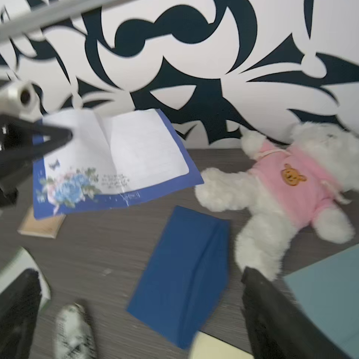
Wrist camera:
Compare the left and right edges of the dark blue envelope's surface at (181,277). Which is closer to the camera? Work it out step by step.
Normal (right, down, forward): [-0.24, -0.62, -0.75]
Result: The right edge.
